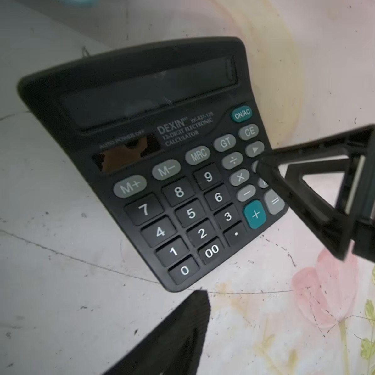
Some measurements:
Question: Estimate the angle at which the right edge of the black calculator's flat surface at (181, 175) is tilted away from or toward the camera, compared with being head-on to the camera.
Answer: away by 7°

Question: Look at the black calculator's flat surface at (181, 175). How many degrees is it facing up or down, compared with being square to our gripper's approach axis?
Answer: up by 18°

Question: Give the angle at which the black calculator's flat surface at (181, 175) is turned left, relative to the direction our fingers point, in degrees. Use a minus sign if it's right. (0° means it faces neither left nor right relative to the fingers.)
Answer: -37

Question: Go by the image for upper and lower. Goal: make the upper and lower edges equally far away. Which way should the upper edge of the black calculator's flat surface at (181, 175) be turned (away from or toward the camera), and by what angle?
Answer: turn it away from the camera by 6°

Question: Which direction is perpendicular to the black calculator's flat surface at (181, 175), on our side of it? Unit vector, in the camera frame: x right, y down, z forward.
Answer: [0.15, 0.14, -0.98]

